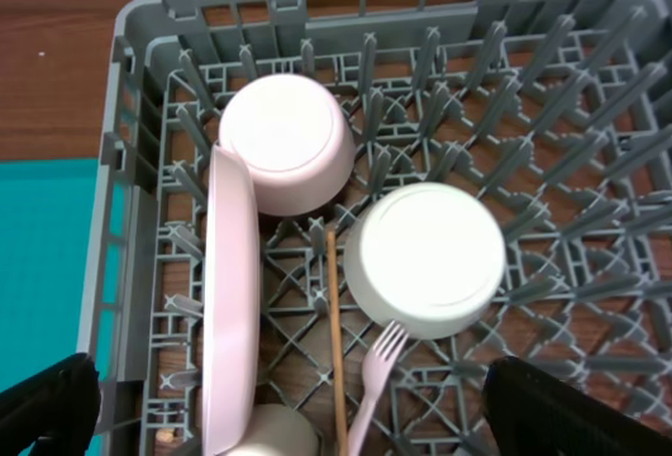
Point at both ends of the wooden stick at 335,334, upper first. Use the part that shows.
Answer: 329,227 and 343,455
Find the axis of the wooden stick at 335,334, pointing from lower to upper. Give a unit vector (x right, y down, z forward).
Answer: [-0.06, -0.92, 0.40]
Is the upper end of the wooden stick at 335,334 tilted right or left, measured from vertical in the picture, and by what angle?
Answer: 3° left
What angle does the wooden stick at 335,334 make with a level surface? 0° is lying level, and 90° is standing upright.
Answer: 6°
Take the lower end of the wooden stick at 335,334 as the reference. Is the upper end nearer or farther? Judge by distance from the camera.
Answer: farther
